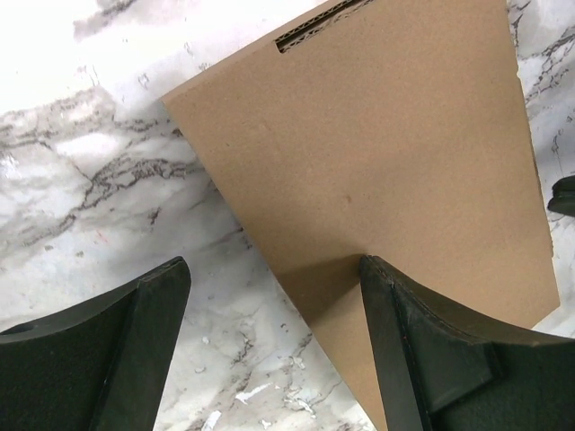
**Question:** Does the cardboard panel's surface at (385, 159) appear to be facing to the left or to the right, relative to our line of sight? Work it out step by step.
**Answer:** Normal (right, down, forward): (0.31, 0.31, -0.90)
Result: Right.

